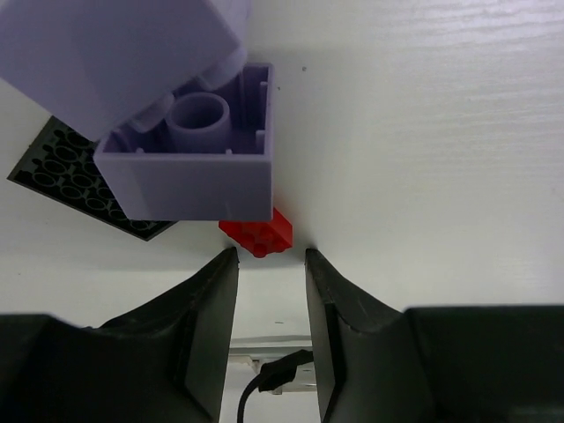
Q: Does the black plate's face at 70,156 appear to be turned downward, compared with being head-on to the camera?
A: yep
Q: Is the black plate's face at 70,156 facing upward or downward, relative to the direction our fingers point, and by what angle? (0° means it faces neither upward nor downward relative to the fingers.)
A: 3 degrees downward
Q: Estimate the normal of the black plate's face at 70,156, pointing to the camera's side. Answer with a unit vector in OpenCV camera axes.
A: [0.00, 0.80, -0.61]
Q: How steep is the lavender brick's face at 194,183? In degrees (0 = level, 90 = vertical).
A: 1 degree
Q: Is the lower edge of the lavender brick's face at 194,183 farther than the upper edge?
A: yep
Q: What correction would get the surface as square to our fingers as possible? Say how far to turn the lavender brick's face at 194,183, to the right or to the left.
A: turn it 1 degree to the right
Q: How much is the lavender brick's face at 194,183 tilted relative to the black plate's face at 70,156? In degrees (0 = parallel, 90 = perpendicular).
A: 1 degree
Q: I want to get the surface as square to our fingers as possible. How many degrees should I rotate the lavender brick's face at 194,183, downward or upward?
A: turn it 2 degrees upward
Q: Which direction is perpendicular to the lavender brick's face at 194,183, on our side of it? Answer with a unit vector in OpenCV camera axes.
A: [-0.01, 0.78, -0.62]
